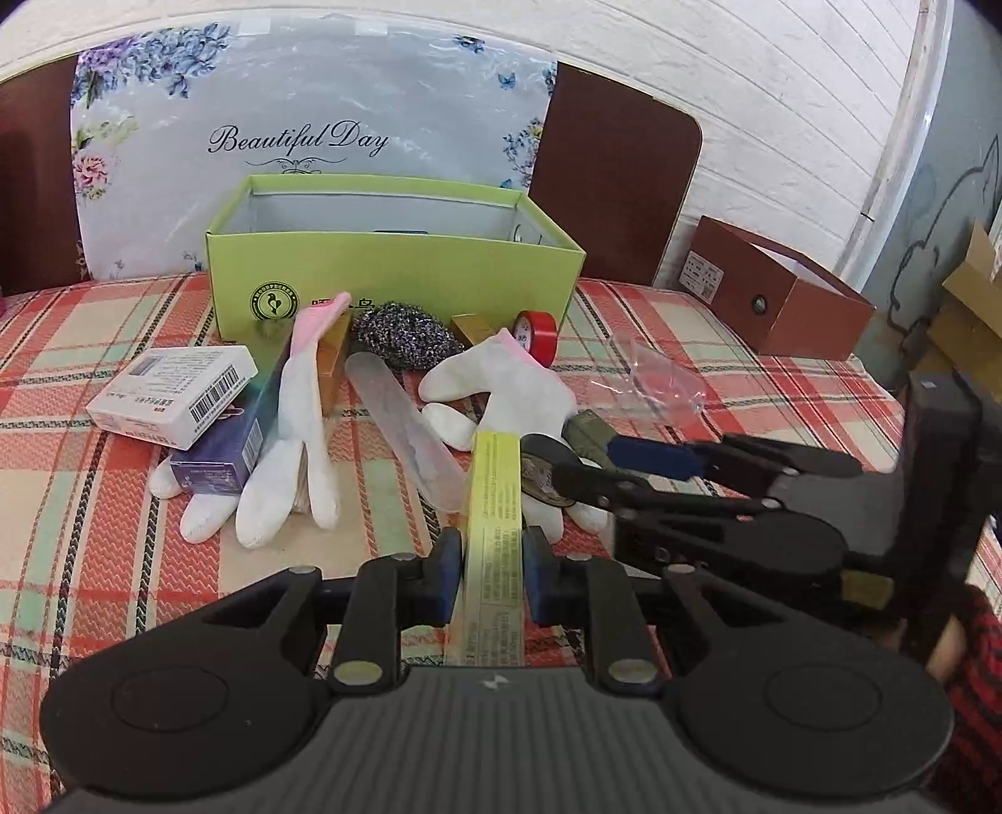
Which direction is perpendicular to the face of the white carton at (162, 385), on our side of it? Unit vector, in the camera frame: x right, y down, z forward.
(-0.10, -0.77, -0.62)
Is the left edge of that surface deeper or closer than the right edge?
Deeper.
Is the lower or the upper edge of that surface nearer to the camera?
Lower.
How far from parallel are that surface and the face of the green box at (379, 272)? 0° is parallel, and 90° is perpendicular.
82°.
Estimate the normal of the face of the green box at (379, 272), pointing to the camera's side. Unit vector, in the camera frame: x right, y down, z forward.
(0.27, 0.68, -0.68)
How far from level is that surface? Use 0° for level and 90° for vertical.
90°.
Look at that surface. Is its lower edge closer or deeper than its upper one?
Deeper.
